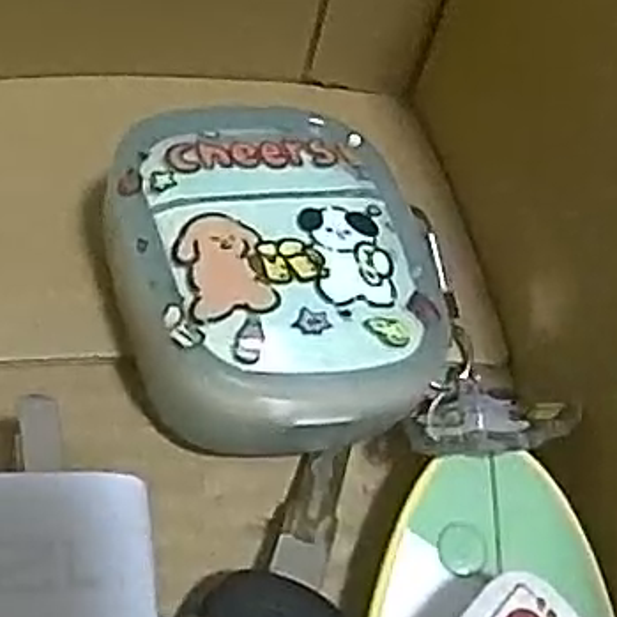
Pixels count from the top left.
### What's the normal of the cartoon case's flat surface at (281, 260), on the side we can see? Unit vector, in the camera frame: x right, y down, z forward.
[0.23, -0.44, -0.87]

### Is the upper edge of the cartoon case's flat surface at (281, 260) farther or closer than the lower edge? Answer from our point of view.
farther

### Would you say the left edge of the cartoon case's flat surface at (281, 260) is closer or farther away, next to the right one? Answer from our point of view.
closer

